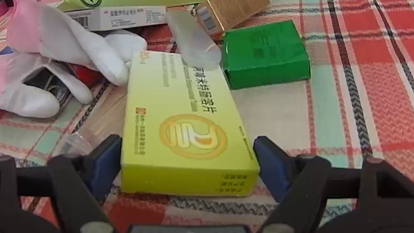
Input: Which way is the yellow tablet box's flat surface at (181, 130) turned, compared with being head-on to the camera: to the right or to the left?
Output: To the right.
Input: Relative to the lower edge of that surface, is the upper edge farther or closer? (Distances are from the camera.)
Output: Farther.
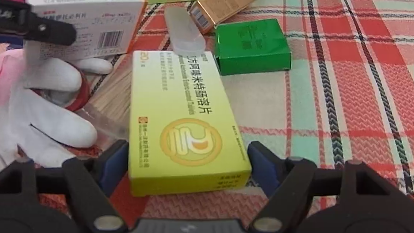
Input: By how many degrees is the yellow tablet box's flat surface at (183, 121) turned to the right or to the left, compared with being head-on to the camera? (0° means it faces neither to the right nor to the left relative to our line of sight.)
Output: 6 degrees to the right.
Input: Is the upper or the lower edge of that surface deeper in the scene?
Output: The upper edge.
